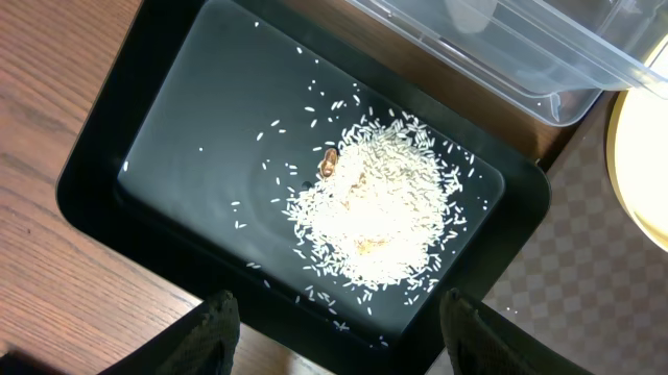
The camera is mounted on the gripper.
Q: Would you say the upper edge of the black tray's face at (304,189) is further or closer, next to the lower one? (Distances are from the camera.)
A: closer
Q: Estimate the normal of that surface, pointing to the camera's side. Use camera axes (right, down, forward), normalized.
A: (-0.03, 0.17, -0.98)
